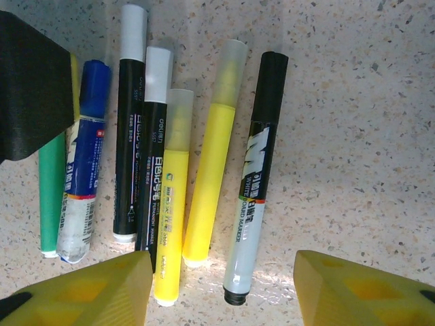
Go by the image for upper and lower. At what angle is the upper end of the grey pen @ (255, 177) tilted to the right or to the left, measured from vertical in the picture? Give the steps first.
Ends: upper (275, 52); lower (233, 305)
Result: 9 degrees right
